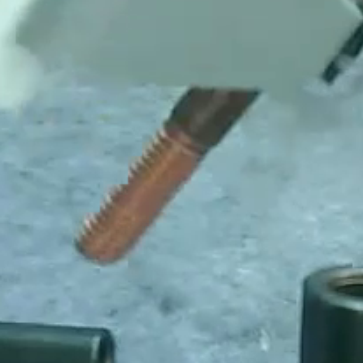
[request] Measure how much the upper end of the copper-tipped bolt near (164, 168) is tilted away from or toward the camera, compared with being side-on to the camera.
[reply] toward the camera by 17 degrees
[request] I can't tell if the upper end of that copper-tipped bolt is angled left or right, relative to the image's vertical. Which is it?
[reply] right
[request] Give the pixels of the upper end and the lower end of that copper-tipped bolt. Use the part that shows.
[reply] (232, 75) and (95, 263)
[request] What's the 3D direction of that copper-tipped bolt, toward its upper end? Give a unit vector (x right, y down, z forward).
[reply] [0.56, -0.78, -0.29]
